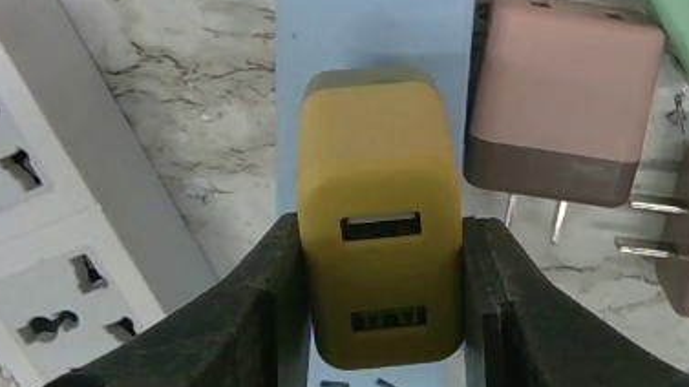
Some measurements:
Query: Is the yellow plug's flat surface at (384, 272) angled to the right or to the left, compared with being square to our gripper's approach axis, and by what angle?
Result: 6 degrees to the right
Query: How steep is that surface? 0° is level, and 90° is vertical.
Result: 7 degrees
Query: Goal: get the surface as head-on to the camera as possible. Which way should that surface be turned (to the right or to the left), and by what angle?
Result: Turn it 3 degrees to the left
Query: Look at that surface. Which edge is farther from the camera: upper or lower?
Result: The lower edge
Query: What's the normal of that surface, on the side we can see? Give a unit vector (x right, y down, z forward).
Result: [0.00, 0.40, -0.92]
